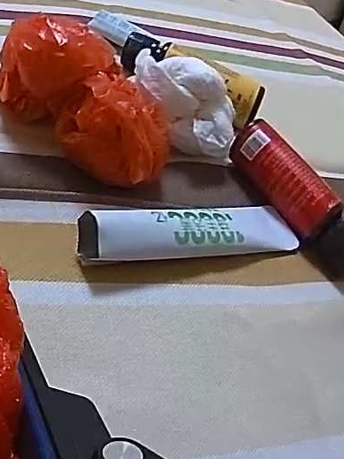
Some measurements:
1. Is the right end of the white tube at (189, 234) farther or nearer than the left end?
farther
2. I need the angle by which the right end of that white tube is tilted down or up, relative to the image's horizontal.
up by 2°
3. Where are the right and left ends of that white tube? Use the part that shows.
(299, 230) and (78, 236)
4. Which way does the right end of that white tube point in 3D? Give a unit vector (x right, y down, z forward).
x=0.78, y=-0.01, z=0.63
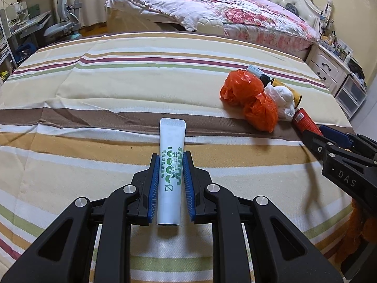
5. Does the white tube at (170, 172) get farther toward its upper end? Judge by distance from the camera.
yes
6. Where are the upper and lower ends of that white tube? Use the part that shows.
(172, 118) and (168, 225)
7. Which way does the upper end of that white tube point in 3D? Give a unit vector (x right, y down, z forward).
x=-0.03, y=-0.85, z=0.52
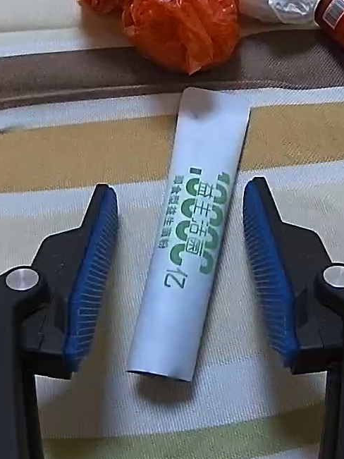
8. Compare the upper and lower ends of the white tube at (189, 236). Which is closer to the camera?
lower
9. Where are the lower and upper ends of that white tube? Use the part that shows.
(158, 378) and (218, 92)
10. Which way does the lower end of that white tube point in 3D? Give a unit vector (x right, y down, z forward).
x=-0.21, y=0.91, z=-0.37
